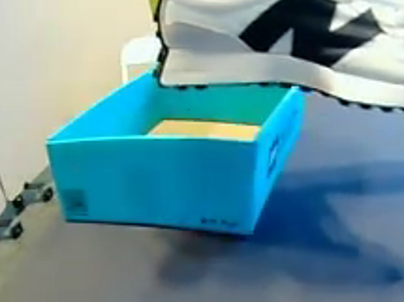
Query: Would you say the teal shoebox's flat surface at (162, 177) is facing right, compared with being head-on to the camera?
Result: no
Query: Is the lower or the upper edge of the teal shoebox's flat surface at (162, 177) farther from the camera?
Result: lower
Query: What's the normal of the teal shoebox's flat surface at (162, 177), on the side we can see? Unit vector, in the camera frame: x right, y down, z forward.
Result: [-0.33, 0.45, -0.83]
